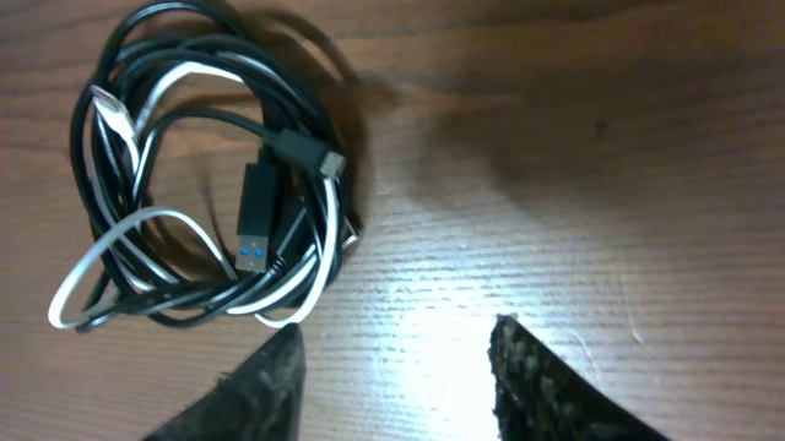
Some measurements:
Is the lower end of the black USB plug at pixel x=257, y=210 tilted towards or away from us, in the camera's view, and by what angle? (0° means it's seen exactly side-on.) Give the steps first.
Ends: lower x=251, y=270; upper x=263, y=149
Axis, upper to lower (right, down, forward): [-0.10, 0.99, 0.01]
Result: away from us by 1°
